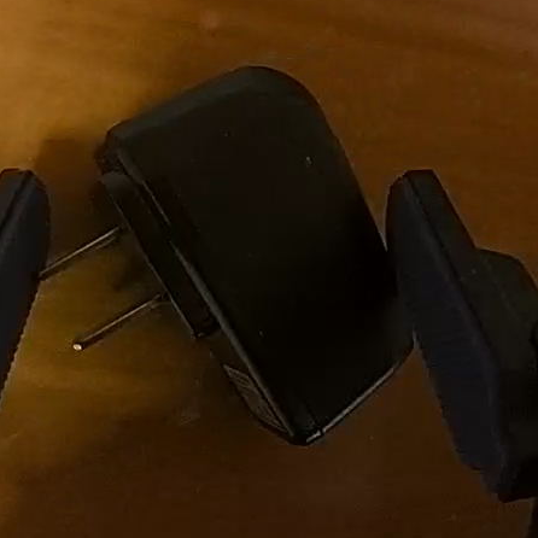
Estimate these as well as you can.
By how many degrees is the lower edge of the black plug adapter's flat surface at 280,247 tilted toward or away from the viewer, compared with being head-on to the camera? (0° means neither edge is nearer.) toward by 2 degrees
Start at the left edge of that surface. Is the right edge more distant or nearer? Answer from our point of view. more distant
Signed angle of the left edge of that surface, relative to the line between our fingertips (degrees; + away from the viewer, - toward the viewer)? -16
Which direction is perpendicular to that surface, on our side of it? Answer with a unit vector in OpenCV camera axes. (0.37, -0.01, -0.93)
